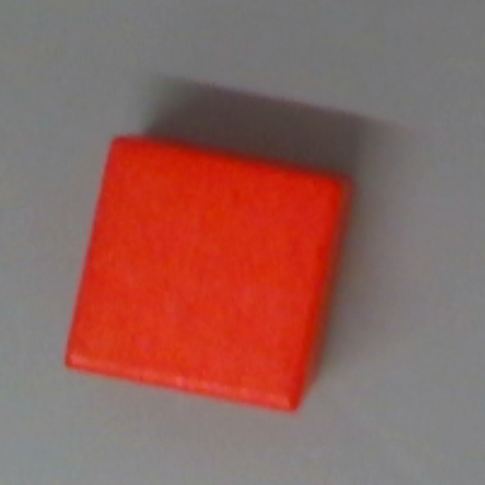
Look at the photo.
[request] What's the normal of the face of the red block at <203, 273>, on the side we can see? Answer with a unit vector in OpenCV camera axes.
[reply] [-0.14, 0.11, -0.98]
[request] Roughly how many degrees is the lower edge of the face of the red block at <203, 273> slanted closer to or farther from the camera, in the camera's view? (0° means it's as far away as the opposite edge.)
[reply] 8 degrees farther from the camera
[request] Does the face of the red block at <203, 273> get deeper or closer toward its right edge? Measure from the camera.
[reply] closer
